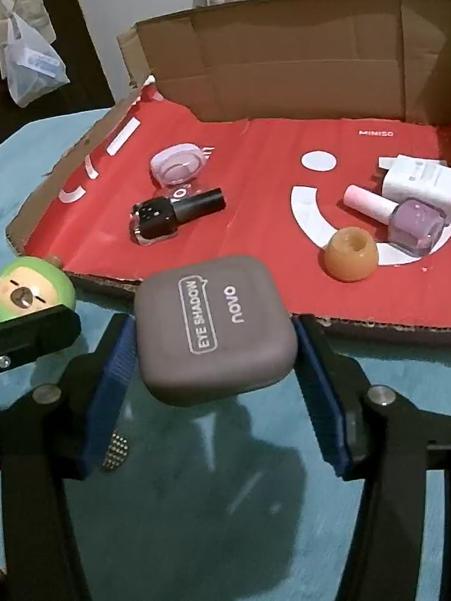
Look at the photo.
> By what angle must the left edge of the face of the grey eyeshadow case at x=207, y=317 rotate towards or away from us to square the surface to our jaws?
turn it towards us by 7°
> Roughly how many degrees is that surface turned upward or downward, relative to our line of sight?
upward by 32°
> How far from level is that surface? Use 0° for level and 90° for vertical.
7°
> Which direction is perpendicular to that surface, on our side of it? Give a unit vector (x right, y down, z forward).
[-0.10, -0.56, -0.83]
